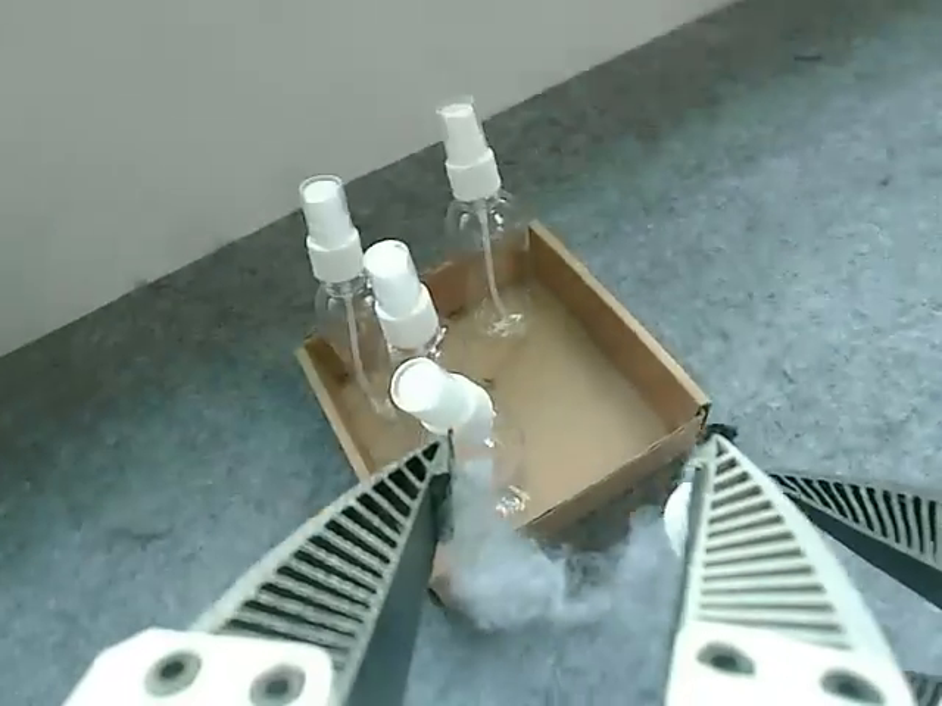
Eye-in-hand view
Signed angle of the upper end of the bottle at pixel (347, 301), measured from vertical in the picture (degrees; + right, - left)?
-15
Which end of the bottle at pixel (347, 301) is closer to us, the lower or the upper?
upper
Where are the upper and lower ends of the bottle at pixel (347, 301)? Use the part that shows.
(312, 177) and (379, 420)
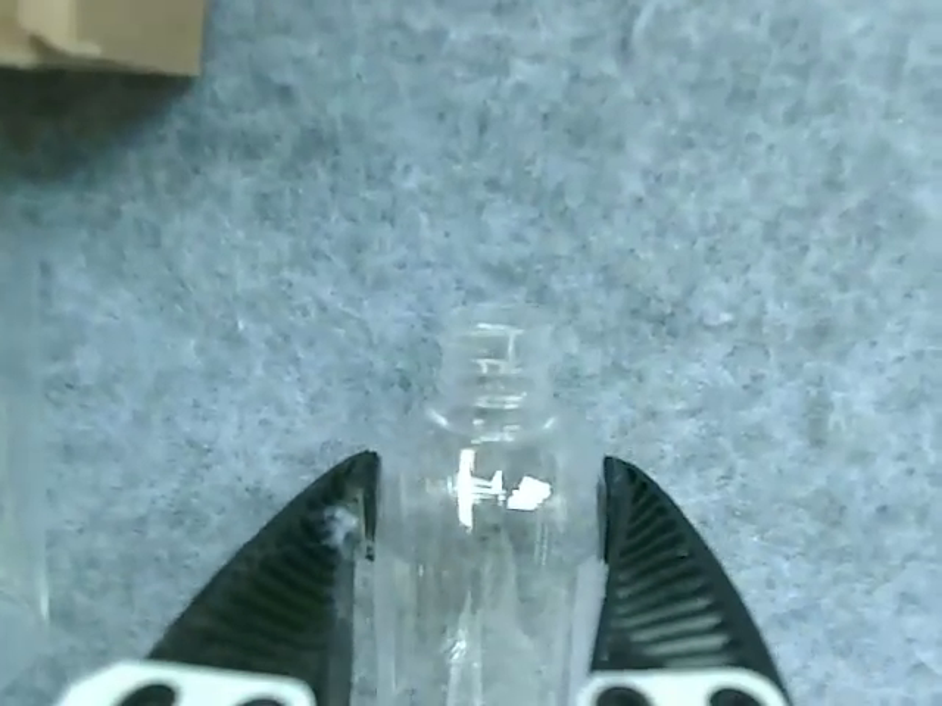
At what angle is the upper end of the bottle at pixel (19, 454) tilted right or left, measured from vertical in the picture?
2° left
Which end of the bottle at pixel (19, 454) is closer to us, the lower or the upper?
upper
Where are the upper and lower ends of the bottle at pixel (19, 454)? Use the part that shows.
(16, 235) and (28, 683)
